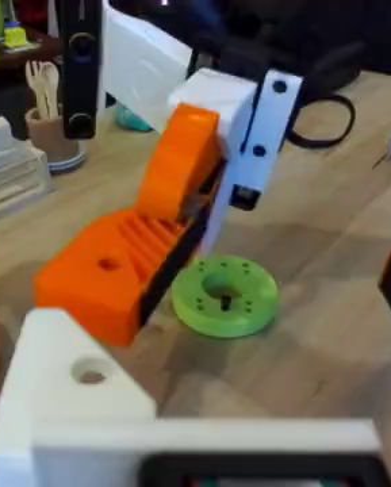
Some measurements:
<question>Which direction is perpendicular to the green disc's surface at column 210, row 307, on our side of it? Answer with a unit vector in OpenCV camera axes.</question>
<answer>(0.04, -0.79, -0.61)</answer>
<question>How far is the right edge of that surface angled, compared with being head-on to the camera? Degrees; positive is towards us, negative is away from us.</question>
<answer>-5</answer>
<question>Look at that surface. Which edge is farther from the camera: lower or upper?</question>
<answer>The upper edge</answer>
